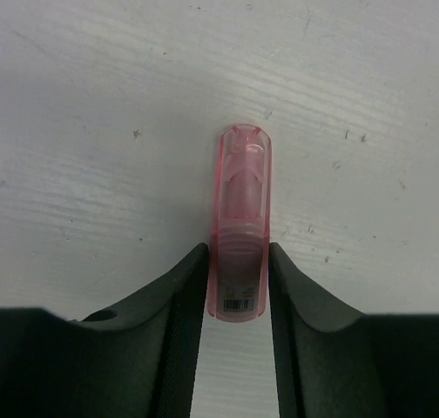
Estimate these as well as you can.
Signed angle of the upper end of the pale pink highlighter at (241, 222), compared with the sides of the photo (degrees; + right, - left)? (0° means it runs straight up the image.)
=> 4
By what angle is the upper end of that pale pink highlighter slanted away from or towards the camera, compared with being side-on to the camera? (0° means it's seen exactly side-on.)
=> 5° towards
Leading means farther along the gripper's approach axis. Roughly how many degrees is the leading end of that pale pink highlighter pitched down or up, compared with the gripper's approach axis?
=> 45° up
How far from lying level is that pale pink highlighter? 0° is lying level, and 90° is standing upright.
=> 13°
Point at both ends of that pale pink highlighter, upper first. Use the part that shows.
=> (247, 124) and (234, 322)
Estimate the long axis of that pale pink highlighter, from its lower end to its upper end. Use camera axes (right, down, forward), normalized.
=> x=0.06, y=-1.00, z=-0.05
